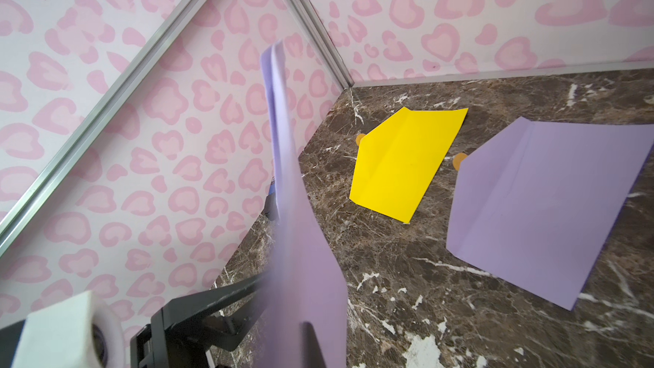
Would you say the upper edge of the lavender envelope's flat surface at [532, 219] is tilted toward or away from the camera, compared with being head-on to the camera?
away
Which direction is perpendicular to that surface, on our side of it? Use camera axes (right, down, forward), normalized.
(-0.52, -0.54, -0.67)
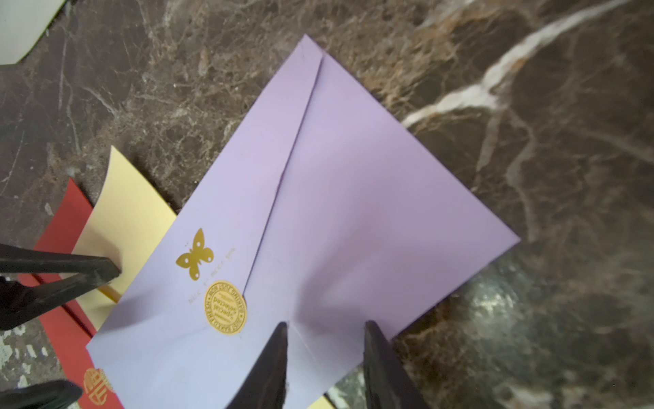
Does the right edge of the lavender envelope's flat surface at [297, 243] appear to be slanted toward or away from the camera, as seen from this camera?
toward
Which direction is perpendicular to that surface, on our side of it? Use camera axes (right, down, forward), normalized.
(-0.28, 0.06, -0.96)
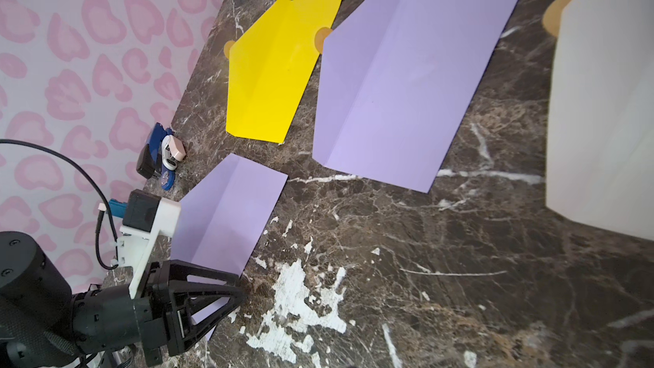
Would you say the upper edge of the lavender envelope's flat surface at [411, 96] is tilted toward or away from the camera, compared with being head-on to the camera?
away
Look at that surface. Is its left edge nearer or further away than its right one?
further away
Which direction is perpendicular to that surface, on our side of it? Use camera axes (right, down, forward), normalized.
(-0.46, -0.40, -0.80)
